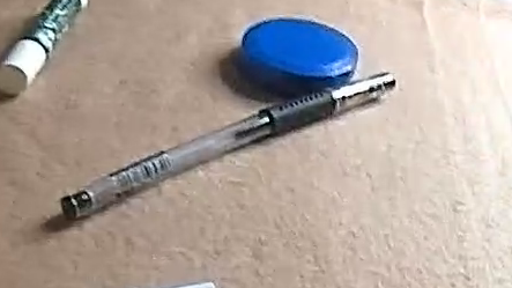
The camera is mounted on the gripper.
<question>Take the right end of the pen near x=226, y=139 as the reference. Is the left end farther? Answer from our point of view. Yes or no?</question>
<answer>No.</answer>
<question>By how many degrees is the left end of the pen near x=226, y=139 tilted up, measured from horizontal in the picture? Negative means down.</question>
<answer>-21</answer>
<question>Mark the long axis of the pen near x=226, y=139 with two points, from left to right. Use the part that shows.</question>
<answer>x=62, y=213 and x=396, y=81</answer>
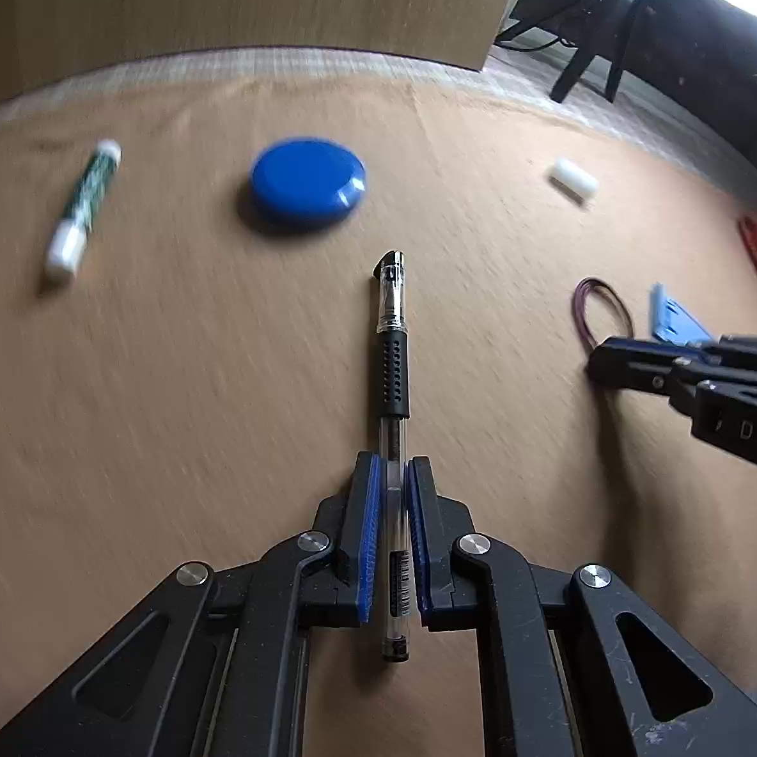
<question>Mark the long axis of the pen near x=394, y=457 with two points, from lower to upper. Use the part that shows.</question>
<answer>x=398, y=661 and x=390, y=251</answer>
